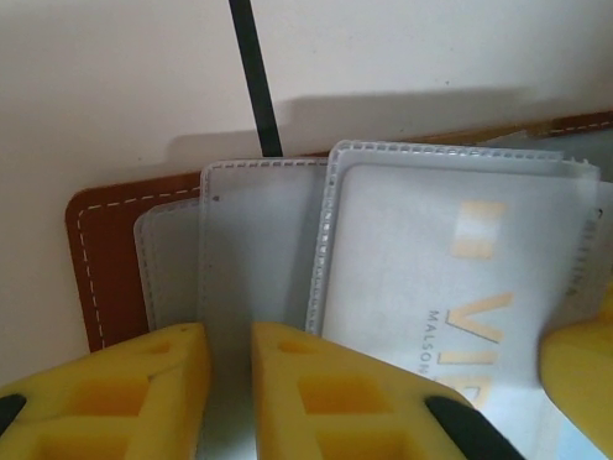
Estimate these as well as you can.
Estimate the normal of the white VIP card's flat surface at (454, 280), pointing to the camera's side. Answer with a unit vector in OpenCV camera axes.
[0.27, 0.36, -0.89]
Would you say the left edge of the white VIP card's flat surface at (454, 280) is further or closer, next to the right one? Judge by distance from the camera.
closer
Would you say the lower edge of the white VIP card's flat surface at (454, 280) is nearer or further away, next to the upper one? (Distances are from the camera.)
further away
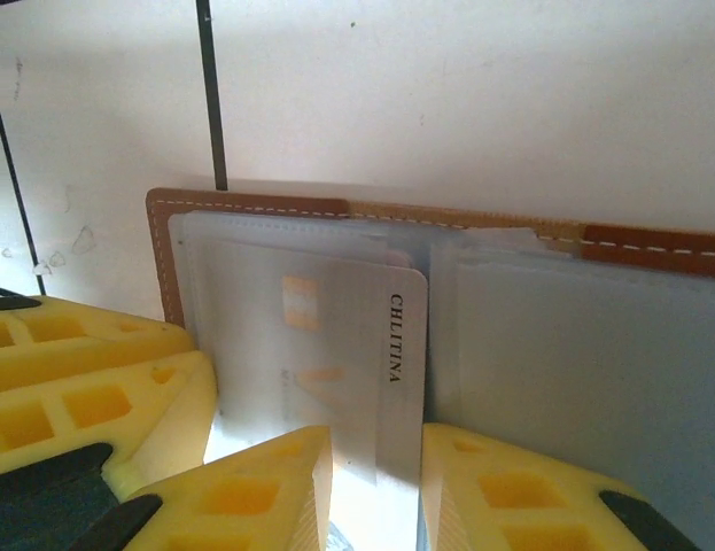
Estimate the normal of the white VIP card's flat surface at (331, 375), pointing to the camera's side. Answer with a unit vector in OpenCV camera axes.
[-0.48, 0.25, -0.84]
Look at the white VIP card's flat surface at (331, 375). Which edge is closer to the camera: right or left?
the right edge
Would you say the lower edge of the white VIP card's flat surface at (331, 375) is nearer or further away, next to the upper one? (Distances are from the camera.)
further away
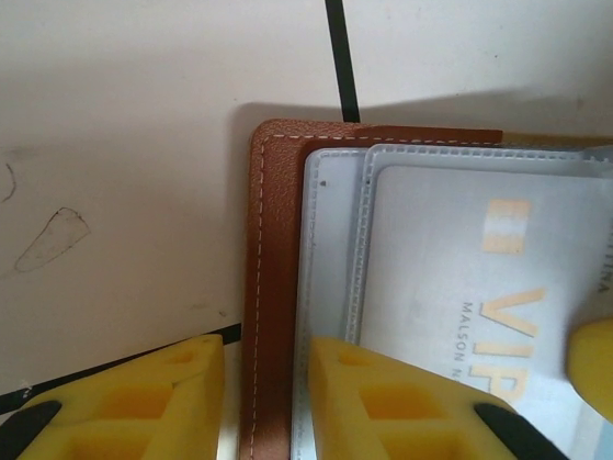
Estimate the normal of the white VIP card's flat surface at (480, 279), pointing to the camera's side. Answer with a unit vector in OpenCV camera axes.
[0.10, 0.27, -0.96]
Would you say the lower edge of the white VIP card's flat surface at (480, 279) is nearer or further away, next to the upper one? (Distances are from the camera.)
further away
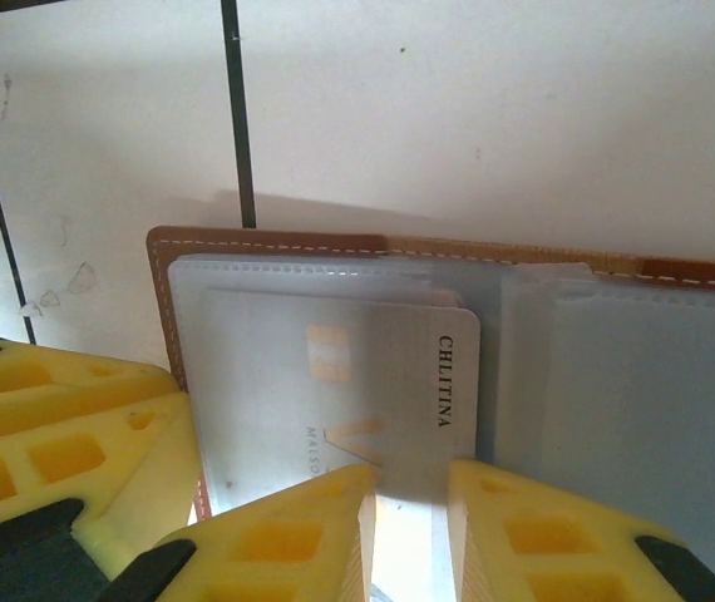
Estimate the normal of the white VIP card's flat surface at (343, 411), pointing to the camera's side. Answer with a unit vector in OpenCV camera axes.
[-0.39, 0.29, -0.87]
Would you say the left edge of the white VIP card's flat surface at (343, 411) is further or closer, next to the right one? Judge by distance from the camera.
further
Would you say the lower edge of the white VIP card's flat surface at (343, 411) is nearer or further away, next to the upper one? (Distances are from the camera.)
further away
